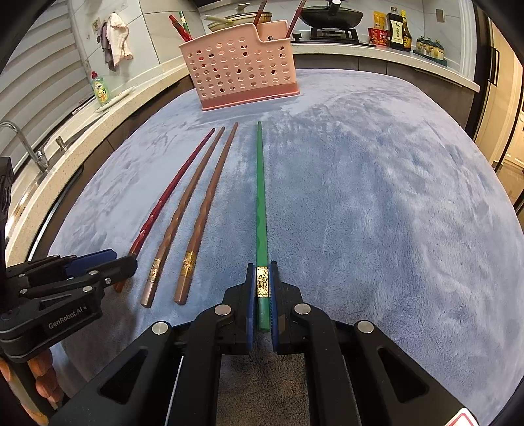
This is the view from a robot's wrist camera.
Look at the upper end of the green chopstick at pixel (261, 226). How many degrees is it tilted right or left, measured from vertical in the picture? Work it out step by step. Ends: upper (259, 121); lower (263, 330)
Result: 1 deg left.
